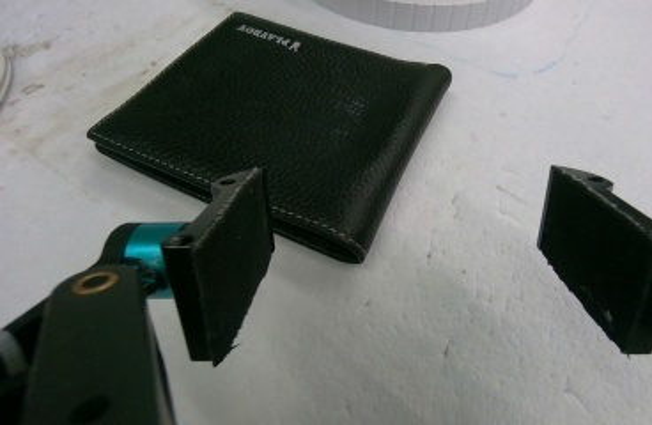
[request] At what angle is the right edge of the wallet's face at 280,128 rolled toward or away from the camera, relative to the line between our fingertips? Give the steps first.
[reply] Normal (right, down, forward): [-0.05, -0.54, -0.84]
Line between the fingertips: [0.99, 0.01, -0.12]
Result: 3° away from the camera.
